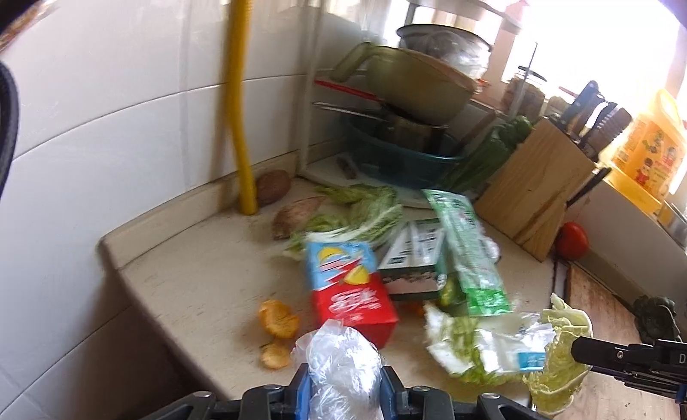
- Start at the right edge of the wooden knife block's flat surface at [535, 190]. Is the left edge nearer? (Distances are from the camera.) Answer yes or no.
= No
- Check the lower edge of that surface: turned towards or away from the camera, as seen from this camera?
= Away
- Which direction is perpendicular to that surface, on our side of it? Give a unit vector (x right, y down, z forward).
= (-0.69, 0.27, -0.67)
